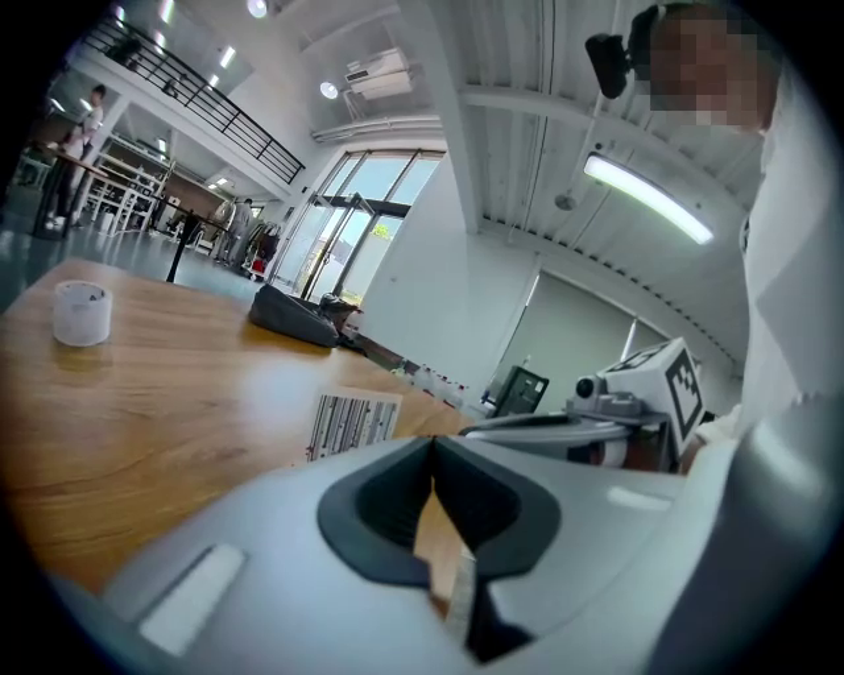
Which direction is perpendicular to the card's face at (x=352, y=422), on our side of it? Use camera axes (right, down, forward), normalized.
[0.69, 0.08, -0.72]
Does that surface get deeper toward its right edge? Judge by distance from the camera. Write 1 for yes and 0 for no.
1
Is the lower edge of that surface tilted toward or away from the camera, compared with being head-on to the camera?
away from the camera
